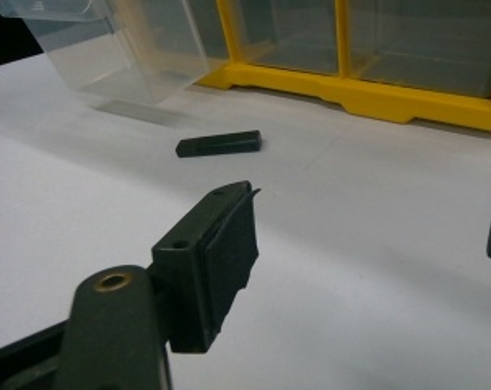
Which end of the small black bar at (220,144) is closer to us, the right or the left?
right
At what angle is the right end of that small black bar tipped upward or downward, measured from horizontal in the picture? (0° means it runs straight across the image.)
5 degrees up
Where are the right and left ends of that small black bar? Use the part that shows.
(261,141) and (175,148)
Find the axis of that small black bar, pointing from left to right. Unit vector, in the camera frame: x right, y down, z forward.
x=0.95, y=-0.08, z=-0.30
